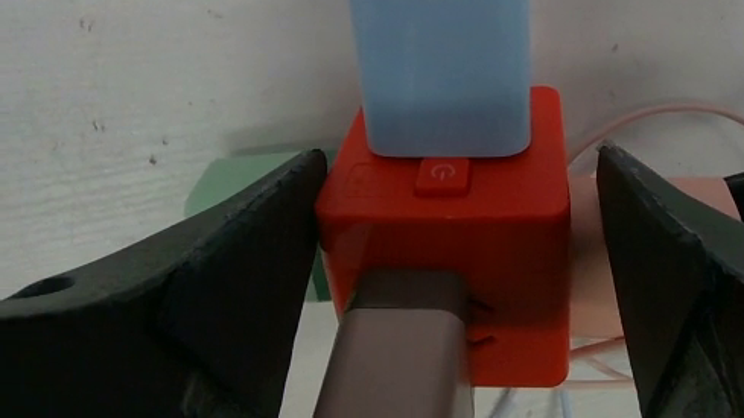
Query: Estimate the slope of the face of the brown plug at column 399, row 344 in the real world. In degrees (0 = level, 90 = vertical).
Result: 70 degrees.
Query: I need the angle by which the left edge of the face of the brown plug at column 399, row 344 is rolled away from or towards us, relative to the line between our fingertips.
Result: 0 degrees.
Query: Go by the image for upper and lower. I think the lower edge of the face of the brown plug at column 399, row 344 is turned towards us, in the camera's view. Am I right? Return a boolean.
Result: True
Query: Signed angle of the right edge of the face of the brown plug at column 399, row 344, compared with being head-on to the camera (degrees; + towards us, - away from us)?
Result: 6
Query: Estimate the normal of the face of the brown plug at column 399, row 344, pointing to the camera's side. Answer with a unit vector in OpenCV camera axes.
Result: (-0.11, -0.72, -0.68)
